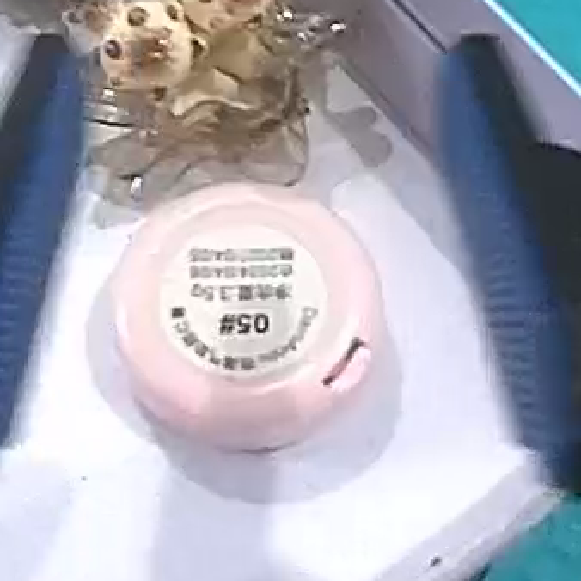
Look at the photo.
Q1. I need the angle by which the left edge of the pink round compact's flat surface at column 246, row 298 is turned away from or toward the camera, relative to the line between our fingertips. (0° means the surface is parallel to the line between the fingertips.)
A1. 3 degrees away

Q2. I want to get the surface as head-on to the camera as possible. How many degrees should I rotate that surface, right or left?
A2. turn it 4 degrees right

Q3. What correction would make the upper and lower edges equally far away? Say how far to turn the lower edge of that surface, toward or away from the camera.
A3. turn it 17 degrees away from the camera

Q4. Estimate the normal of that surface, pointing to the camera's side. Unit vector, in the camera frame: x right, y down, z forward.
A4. (-0.03, -0.30, -0.95)

